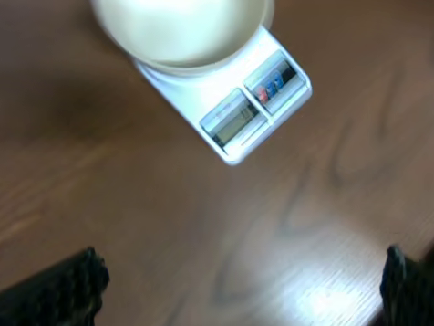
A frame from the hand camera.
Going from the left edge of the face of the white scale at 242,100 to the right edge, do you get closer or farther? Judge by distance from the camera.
Farther
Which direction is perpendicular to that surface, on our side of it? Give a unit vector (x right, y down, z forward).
(0.10, -0.04, -0.99)
